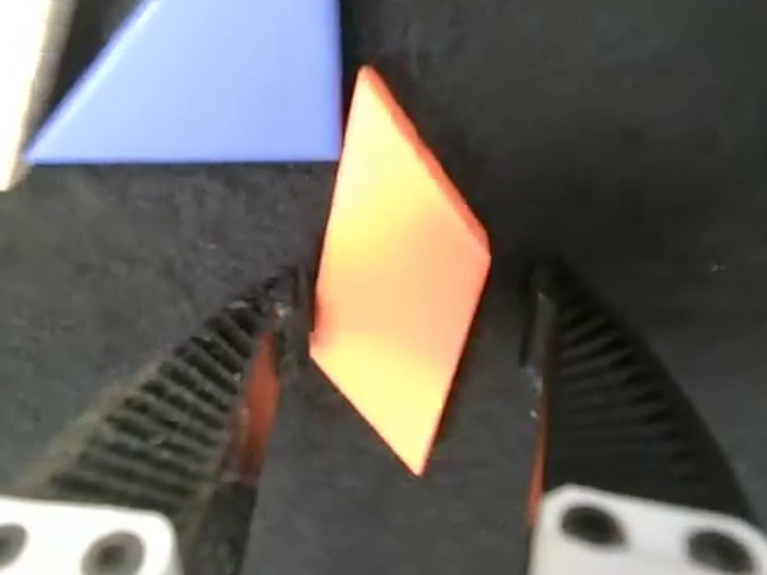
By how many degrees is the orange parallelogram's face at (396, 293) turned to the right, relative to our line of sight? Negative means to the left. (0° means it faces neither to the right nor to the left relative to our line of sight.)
-4
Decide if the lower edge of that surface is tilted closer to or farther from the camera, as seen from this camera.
farther
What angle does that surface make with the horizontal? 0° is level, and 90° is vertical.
4 degrees
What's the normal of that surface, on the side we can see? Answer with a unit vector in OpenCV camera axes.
x=-0.08, y=0.56, z=-0.82
